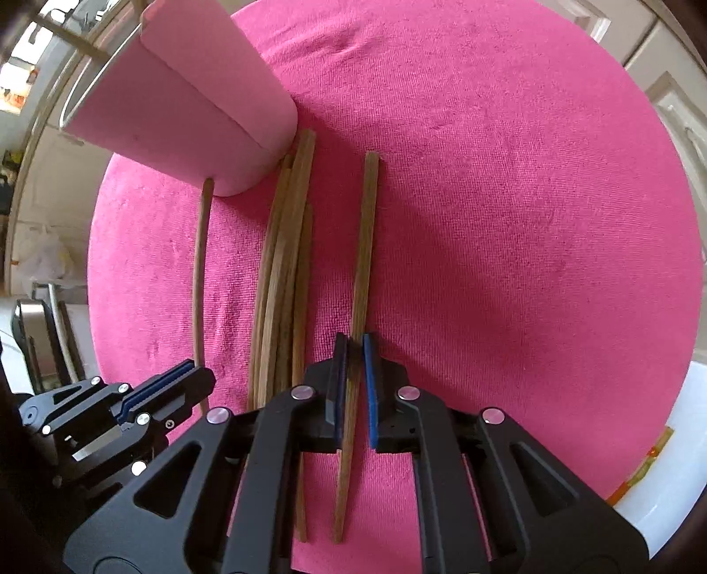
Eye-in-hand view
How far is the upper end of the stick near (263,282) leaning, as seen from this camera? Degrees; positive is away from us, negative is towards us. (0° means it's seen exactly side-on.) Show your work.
Ends: upper (289,154); lower (251,410)
Axis, lower to upper (right, down, forward): x=0.16, y=-0.99, z=-0.02
Result: -4
